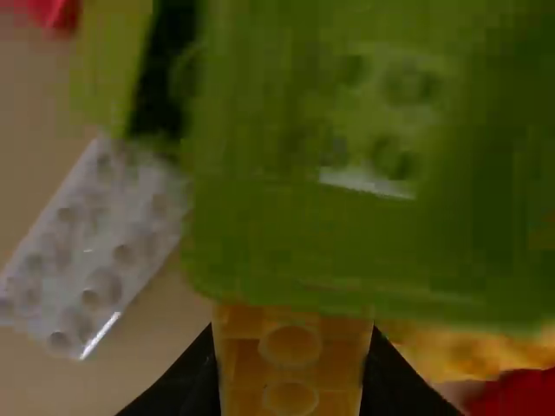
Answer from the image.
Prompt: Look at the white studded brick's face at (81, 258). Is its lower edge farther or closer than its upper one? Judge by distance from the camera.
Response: farther

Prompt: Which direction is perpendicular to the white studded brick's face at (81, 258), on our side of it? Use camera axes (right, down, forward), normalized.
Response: (0.03, 0.27, -0.96)

